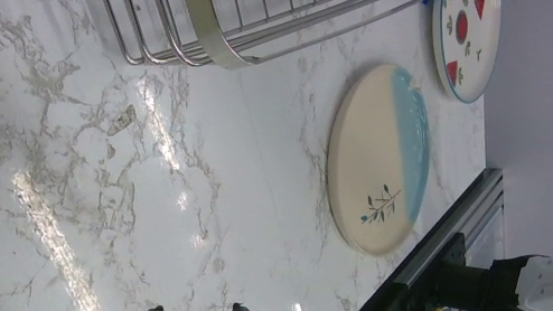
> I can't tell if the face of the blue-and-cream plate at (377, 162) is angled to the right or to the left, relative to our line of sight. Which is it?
to the right
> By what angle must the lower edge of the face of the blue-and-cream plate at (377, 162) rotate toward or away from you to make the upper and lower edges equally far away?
turn it away from me by 1 deg
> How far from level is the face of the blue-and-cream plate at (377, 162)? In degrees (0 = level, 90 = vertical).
2 deg
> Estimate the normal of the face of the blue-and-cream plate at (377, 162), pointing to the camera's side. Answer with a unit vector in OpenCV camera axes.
(0.78, -0.04, -0.63)
